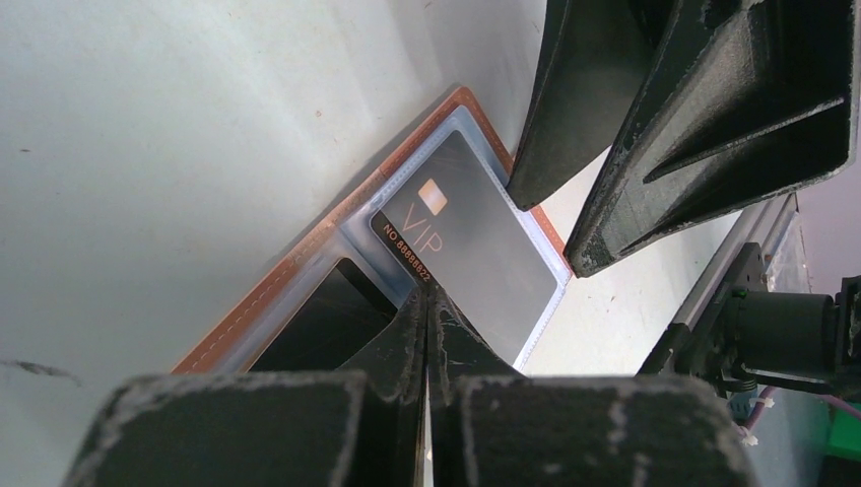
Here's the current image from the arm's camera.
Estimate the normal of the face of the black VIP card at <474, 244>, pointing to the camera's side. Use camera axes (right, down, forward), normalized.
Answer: (0.63, -0.06, -0.77)
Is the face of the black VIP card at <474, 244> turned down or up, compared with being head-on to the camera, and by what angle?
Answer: 5 degrees up
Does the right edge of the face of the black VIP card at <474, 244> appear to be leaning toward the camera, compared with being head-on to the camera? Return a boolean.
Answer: false
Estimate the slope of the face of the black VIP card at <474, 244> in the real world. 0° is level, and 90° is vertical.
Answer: 1 degree
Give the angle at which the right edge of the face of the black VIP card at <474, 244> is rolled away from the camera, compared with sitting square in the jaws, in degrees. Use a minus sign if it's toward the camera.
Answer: 39
